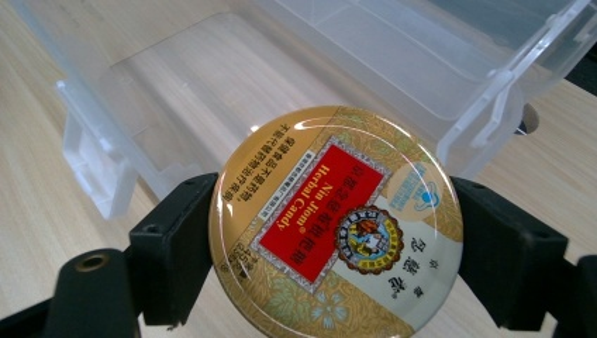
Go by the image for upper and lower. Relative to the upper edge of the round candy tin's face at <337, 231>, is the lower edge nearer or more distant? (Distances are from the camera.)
Nearer
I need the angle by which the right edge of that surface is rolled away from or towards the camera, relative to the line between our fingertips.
Towards by 3 deg
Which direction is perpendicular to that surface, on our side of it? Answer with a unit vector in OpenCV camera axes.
x=-0.04, y=-0.35, z=-0.94
